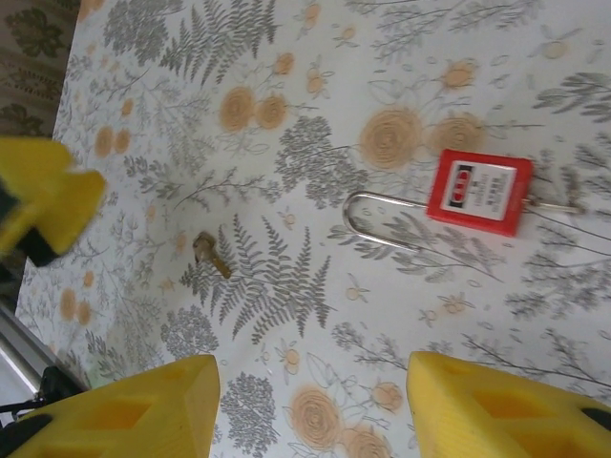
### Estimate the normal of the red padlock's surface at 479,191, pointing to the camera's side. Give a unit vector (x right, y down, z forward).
[-0.56, -0.09, -0.82]

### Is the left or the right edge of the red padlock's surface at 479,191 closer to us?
The right edge.

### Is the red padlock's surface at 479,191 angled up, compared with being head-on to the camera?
Yes.

